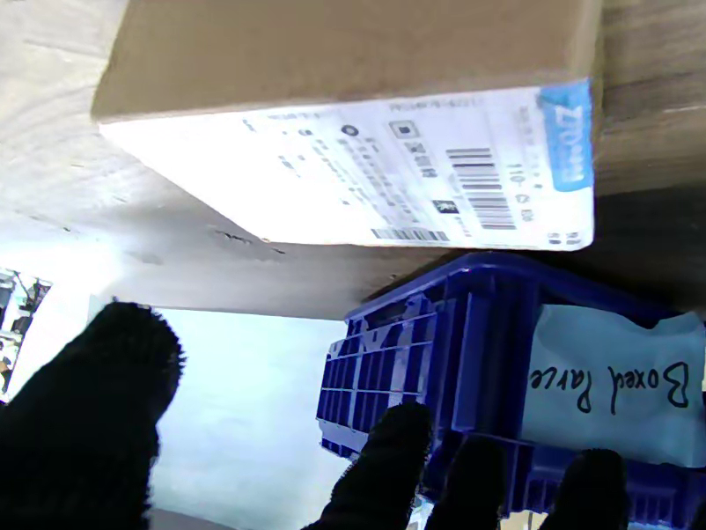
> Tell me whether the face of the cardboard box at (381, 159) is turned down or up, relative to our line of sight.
Down
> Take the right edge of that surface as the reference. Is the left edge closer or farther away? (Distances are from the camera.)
Farther away
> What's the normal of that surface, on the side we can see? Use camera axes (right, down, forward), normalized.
x=-0.22, y=0.92, z=-0.33
